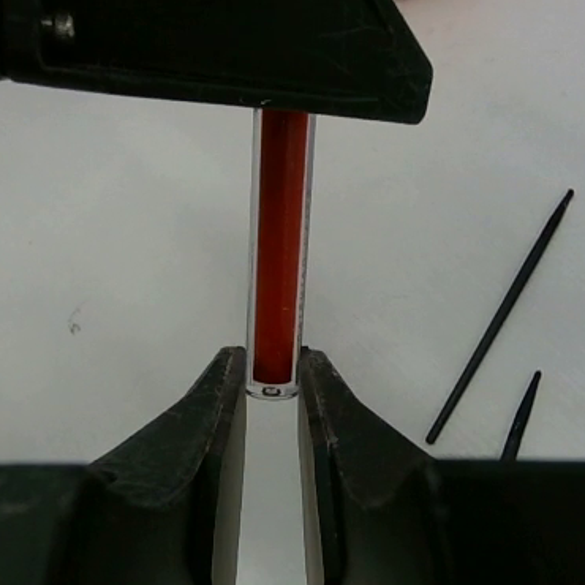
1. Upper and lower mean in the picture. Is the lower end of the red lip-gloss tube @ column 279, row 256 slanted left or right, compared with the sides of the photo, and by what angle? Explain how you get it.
Ends: lower column 269, row 399; upper column 289, row 112
Result: Left by 4°.
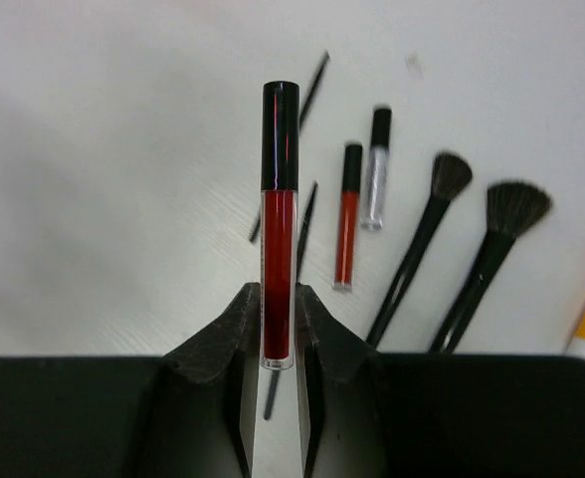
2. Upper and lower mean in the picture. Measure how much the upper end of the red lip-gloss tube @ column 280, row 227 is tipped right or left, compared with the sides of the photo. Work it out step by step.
Ends: upper column 281, row 82; lower column 278, row 369
Result: Right by 1°.
